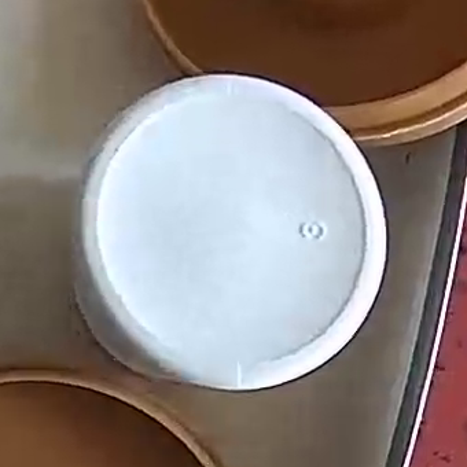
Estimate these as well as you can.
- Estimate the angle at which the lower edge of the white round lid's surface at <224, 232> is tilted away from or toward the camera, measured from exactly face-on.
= 9 degrees toward
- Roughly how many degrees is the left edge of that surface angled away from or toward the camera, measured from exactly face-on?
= 10 degrees toward
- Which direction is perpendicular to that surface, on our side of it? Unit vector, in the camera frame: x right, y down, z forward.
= x=0.18, y=-0.16, z=-0.97
